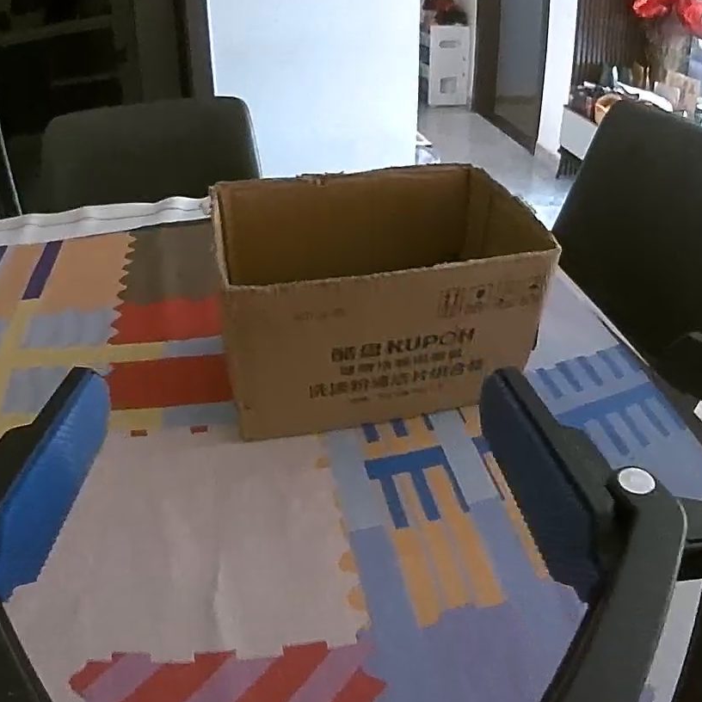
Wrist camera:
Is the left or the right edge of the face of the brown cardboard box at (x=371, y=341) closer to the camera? left
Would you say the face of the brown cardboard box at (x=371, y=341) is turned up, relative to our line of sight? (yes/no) no
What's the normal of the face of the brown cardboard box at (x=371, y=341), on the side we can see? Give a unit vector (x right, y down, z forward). x=0.22, y=0.69, z=-0.69
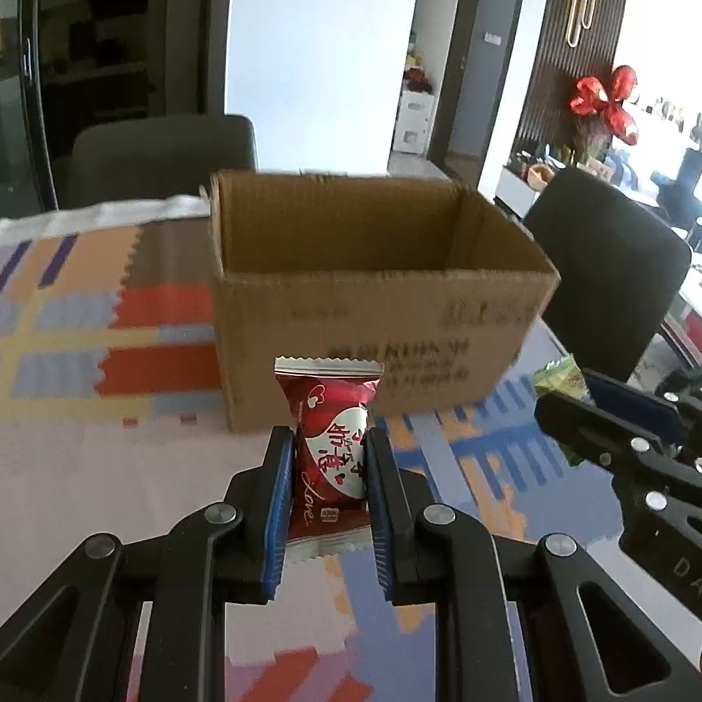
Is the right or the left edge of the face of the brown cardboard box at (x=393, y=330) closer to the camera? left
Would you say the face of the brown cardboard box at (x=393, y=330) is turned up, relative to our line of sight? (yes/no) no
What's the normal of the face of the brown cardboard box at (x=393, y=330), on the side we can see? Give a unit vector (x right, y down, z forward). x=0.23, y=0.73, z=-0.64
